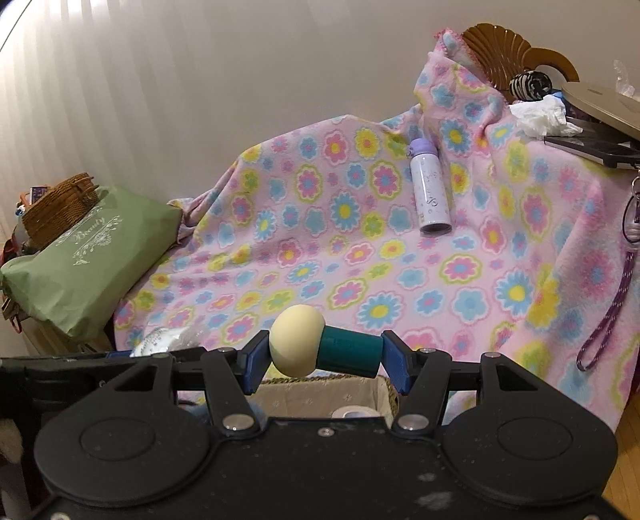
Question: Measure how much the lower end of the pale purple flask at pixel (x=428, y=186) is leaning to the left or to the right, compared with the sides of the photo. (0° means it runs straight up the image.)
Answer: 11 degrees right.

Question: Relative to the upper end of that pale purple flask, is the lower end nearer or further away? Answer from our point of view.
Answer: Nearer.

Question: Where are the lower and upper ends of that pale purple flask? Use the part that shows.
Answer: (x=437, y=235) and (x=418, y=138)

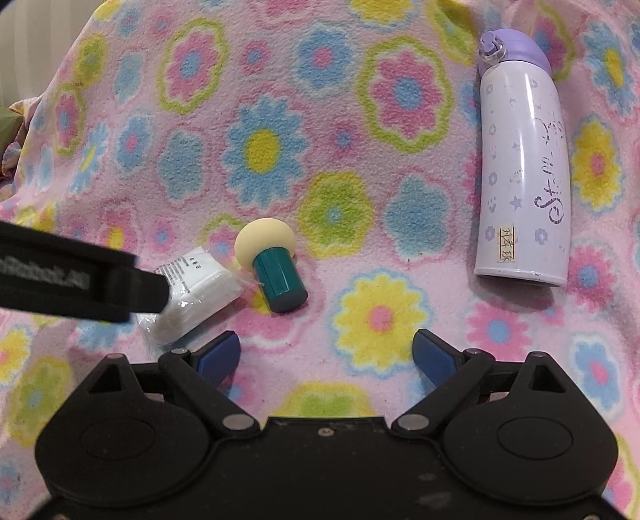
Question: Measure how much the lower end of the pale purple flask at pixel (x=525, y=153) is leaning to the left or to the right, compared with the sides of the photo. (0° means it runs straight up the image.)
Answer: 3 degrees right.

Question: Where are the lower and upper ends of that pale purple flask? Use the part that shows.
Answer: (x=520, y=281) and (x=506, y=28)

